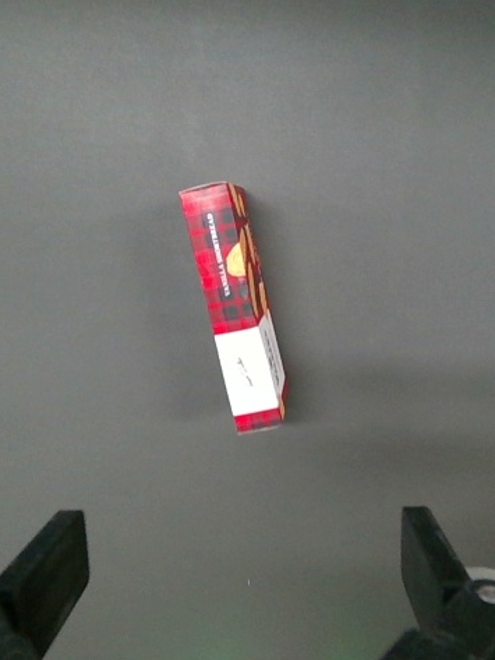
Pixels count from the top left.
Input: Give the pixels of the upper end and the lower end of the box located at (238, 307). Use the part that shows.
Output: (209, 184) and (267, 427)
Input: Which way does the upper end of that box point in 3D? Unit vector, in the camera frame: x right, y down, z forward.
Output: [-0.23, -0.96, -0.15]
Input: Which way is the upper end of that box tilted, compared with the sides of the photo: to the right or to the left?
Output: to the left
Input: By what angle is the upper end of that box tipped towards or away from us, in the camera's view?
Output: towards us by 6°
